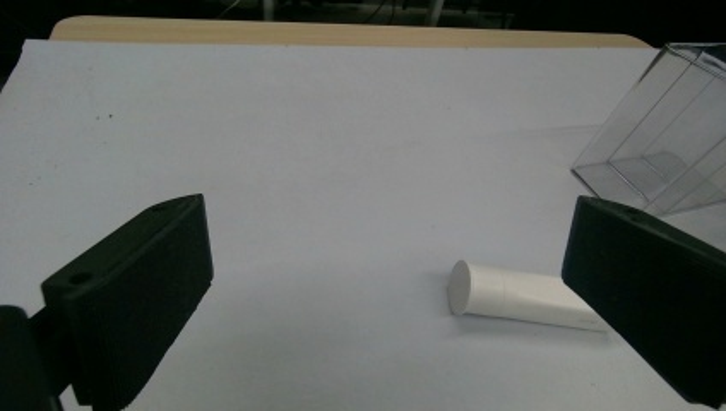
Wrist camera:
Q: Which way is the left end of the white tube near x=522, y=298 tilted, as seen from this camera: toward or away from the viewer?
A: toward the viewer
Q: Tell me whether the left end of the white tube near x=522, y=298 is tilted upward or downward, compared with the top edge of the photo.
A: upward
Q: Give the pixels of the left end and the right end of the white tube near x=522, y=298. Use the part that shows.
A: x=449, y=281 and x=608, y=317
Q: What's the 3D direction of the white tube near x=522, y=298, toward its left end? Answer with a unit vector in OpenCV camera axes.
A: (-0.96, -0.24, -0.16)
